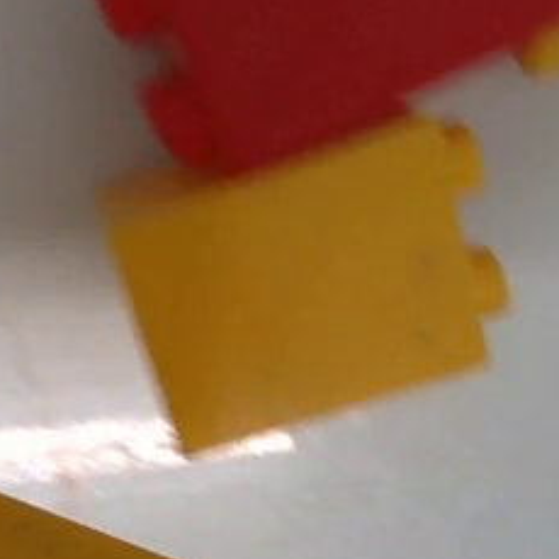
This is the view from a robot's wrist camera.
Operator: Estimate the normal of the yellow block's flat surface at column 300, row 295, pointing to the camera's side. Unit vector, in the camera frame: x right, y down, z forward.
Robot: x=0.23, y=0.26, z=-0.94
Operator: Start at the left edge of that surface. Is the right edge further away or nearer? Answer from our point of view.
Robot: further away
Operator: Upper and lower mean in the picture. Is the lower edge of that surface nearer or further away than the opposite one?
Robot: further away
